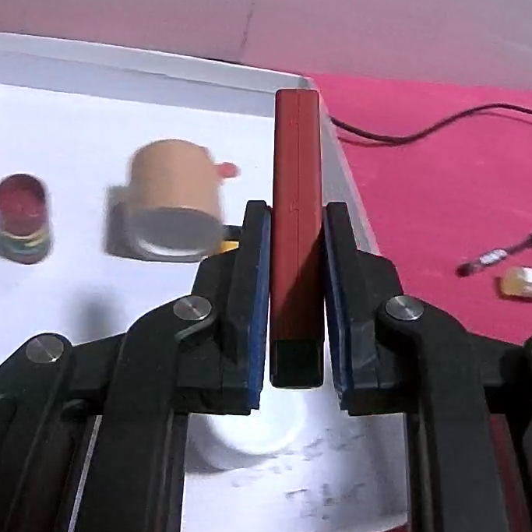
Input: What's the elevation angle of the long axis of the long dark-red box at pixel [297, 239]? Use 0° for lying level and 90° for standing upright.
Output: 18 degrees.
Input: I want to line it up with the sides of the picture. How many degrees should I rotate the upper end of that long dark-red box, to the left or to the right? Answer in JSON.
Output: {"turn": "none", "degrees": 0}
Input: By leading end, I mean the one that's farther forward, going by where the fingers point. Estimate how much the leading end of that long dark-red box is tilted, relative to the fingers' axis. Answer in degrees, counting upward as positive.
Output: 40
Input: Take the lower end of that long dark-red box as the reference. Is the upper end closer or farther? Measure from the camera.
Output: Farther.
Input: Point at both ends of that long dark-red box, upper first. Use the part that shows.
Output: [297, 88] and [297, 388]
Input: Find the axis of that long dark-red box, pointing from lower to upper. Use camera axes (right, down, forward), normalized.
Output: (0.03, -0.96, 0.27)
